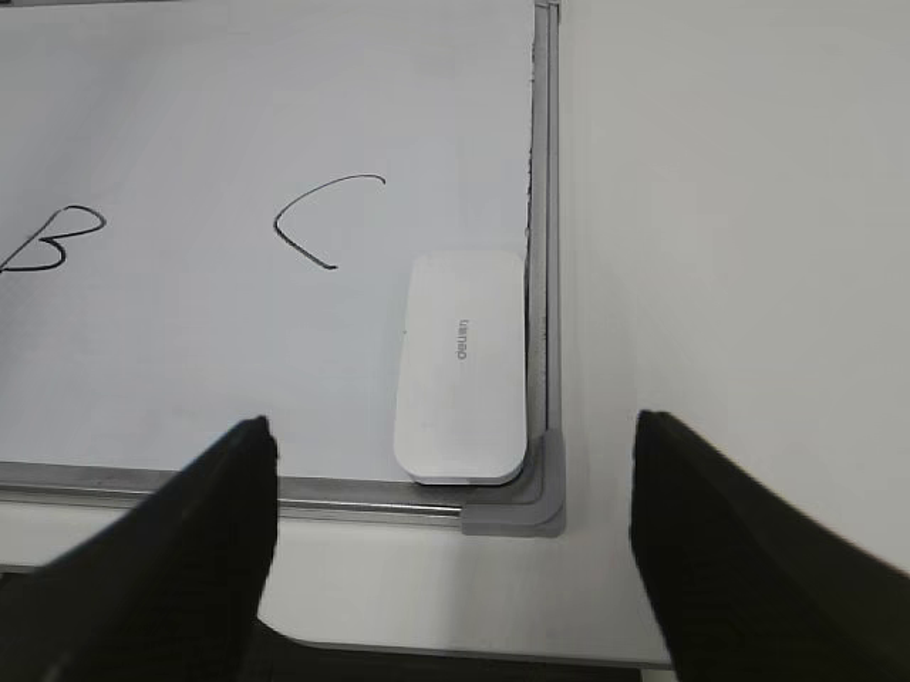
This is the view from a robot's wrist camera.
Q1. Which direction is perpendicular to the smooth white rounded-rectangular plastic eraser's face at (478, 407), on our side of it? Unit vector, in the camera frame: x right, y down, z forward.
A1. (-0.09, -0.57, -0.81)

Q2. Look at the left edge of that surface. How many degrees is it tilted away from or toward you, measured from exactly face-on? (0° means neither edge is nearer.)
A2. 4° away from me

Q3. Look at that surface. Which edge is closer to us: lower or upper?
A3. the lower edge

